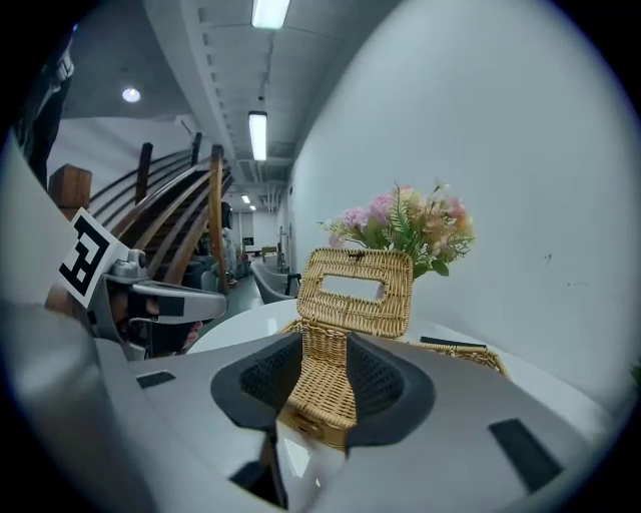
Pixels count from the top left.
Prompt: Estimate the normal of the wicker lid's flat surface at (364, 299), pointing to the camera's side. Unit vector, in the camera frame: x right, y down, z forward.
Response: [-0.39, -0.35, -0.85]

